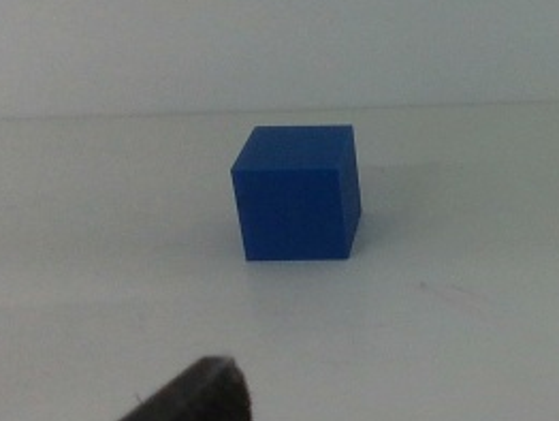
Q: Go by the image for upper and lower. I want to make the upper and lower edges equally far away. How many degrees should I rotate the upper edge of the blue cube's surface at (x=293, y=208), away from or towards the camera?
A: turn it away from the camera by 31°
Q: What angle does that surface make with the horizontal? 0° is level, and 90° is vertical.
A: 87°
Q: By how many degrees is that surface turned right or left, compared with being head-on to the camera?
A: left by 13°
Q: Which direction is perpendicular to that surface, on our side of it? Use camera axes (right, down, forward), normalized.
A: (-0.20, 0.51, -0.84)
